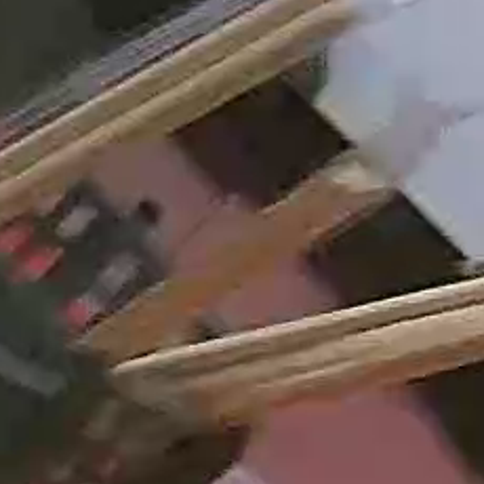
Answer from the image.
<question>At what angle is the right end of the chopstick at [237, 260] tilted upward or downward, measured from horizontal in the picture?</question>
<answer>up by 33 degrees</answer>
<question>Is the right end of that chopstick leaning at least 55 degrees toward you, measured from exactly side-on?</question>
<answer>no</answer>
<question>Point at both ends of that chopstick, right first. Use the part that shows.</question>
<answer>[382, 163] and [90, 356]</answer>
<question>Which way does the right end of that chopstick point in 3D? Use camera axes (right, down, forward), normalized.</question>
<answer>x=0.73, y=-0.48, z=-0.50</answer>
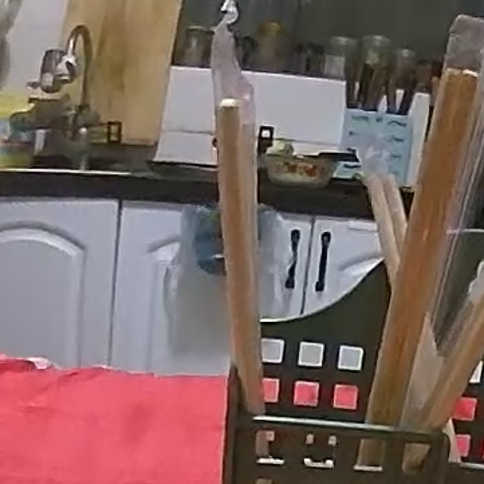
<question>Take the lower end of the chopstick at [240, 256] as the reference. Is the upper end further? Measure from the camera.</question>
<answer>no</answer>
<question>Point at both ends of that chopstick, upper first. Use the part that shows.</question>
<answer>[233, 98] and [251, 414]</answer>
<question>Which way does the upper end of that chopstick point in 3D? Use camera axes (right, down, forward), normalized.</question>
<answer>x=-0.07, y=-0.98, z=-0.20</answer>
